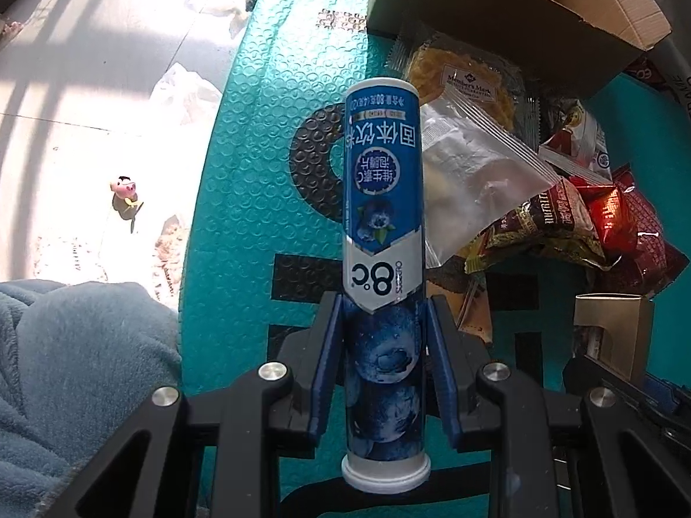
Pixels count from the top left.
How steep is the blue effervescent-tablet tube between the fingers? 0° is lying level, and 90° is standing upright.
9 degrees
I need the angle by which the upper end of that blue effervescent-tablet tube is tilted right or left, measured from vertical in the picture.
1 degree left
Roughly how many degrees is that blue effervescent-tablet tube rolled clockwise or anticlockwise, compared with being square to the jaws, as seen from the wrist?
1 degree anticlockwise
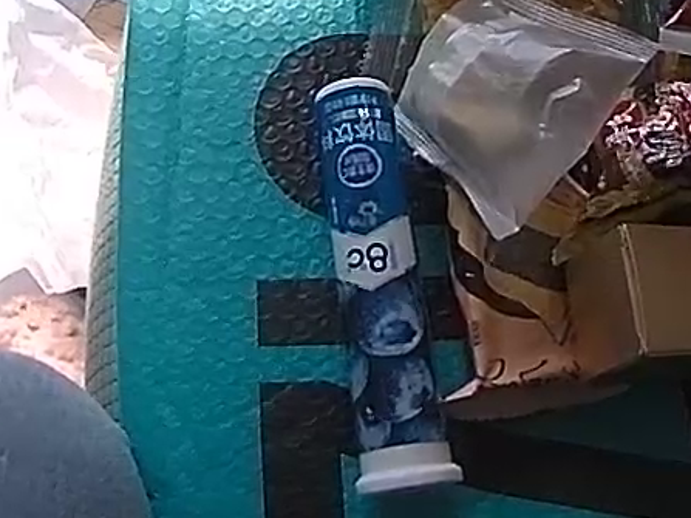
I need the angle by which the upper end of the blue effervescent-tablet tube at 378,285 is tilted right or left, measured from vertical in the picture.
9 degrees left
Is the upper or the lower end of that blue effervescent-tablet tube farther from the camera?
the upper end
